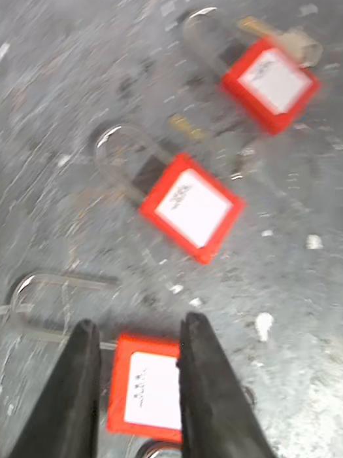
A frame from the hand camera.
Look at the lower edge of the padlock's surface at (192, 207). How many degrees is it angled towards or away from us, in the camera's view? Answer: 6 deg towards
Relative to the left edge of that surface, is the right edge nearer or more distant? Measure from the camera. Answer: more distant
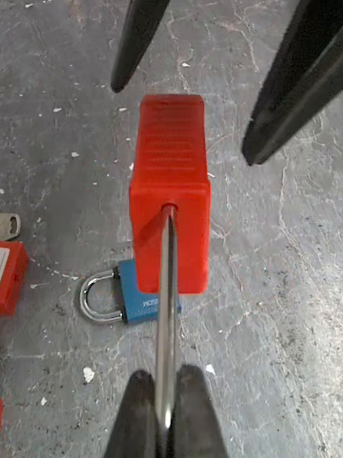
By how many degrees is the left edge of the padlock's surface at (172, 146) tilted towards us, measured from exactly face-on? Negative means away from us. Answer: 1
